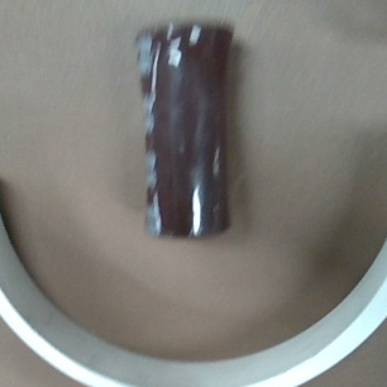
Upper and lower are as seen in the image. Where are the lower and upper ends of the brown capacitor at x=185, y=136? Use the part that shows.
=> x=192, y=236 and x=177, y=23
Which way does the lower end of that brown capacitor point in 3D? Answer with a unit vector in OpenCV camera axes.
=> x=0.08, y=0.99, z=0.14
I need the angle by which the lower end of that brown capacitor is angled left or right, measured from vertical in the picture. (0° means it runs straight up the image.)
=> Right by 4 deg.
